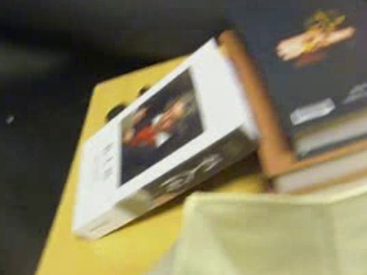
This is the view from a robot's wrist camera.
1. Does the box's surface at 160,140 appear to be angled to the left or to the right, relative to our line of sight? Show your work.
Normal (right, down, forward): (-0.69, -0.49, -0.54)
Result: to the left
